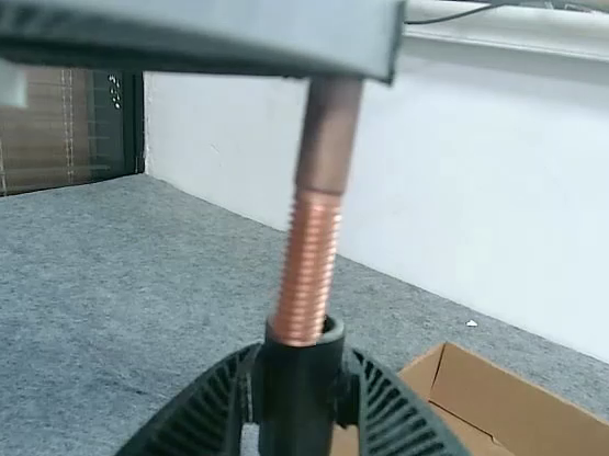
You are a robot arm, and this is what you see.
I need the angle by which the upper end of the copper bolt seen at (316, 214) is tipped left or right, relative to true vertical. 2 deg right
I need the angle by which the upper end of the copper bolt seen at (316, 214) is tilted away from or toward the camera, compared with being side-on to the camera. 22 deg toward
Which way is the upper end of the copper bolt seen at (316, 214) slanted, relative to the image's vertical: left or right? Right
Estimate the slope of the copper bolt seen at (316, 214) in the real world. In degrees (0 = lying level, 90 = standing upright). 87 deg
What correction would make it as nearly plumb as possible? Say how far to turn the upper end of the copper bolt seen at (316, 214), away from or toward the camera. Turn it 2 deg away from the camera
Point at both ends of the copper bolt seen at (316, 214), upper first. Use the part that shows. (337, 75) and (295, 346)
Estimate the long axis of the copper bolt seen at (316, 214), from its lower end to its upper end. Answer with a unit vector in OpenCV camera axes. [0.13, -0.92, -0.38]
